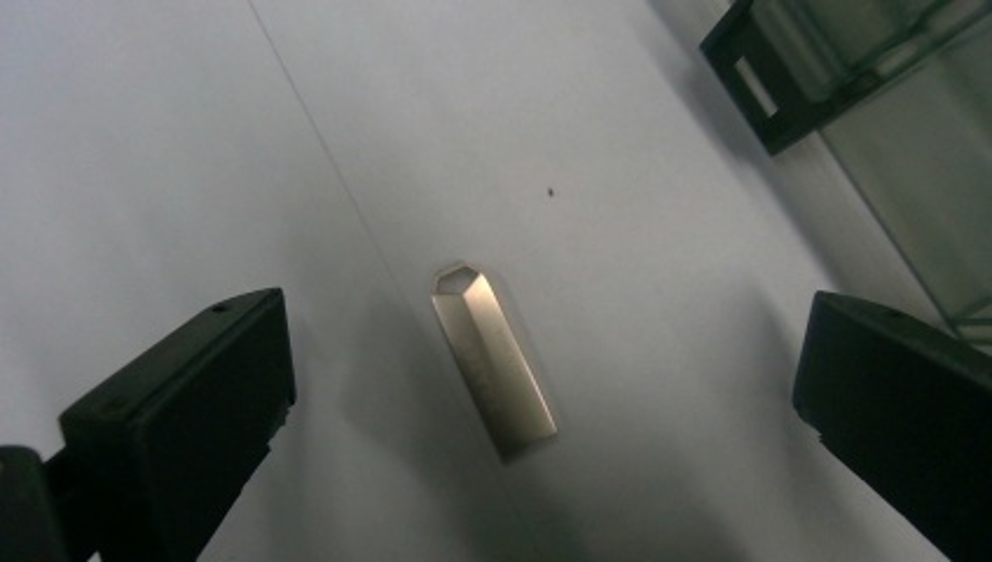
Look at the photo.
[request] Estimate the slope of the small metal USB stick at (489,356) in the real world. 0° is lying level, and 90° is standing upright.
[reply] 1 degree.
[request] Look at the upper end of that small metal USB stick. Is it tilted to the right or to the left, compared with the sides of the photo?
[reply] Left.
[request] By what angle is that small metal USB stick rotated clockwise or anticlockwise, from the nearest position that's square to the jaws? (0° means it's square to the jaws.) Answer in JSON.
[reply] {"direction": "anticlockwise", "degrees": 29}
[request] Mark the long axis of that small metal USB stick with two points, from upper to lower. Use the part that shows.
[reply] (447,270) and (532,447)
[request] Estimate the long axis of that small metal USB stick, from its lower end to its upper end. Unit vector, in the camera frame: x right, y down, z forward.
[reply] x=-0.44, y=-0.89, z=0.13
